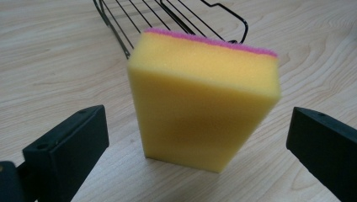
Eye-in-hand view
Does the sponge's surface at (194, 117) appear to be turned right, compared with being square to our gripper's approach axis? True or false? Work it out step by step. Normal (right, down, forward): x=-0.19, y=0.76, z=-0.62
Fingers: x=0.00, y=-0.32, z=0.95
Result: false
